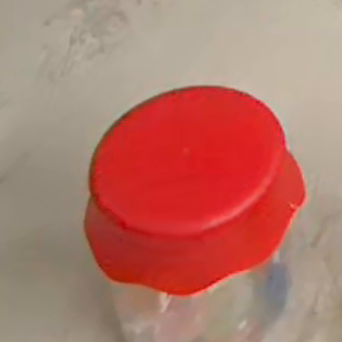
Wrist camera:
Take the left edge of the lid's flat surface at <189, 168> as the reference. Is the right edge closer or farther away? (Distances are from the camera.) closer
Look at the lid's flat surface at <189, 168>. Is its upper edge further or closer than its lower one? further
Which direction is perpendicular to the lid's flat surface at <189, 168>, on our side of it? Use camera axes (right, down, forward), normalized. x=-0.12, y=-0.59, z=-0.80
